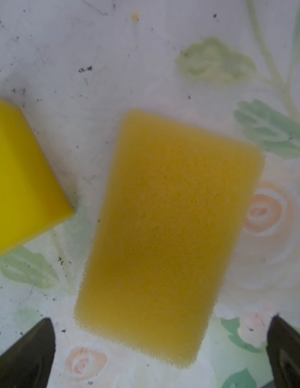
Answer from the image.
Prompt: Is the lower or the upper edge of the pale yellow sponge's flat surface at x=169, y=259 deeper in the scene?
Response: lower

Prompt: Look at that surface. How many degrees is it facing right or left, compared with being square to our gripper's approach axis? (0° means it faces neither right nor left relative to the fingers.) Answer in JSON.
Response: {"direction": "left", "degrees": 9}

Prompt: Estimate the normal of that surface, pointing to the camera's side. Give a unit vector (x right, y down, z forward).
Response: x=-0.18, y=0.10, z=-0.98

